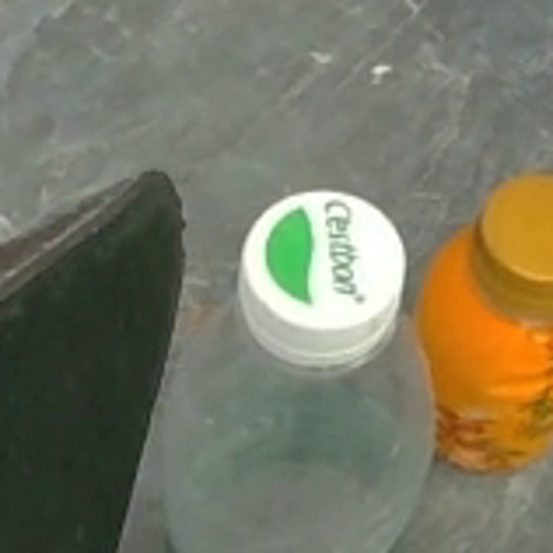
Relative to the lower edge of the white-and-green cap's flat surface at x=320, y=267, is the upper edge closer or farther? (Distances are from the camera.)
farther
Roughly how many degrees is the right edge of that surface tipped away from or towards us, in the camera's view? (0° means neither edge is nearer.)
5 degrees away from us
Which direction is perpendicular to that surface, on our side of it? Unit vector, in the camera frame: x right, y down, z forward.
x=0.05, y=-0.47, z=-0.88
